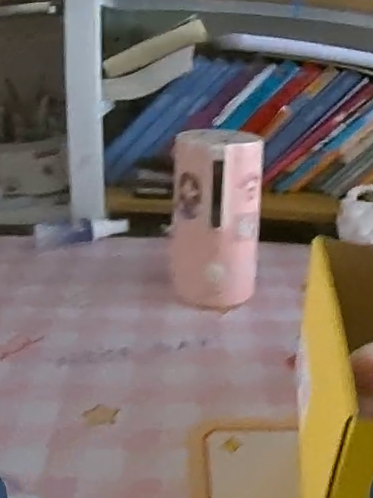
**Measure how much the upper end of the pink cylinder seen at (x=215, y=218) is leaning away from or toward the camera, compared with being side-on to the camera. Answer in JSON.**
{"direction": "toward", "degrees": 18}

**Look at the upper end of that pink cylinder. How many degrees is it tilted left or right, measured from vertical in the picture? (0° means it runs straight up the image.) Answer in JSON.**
{"direction": "right", "degrees": 3}

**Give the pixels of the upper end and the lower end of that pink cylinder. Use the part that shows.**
(x=220, y=129) and (x=209, y=308)

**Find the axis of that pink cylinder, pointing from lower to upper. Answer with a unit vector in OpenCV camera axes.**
x=0.04, y=-0.93, z=-0.35

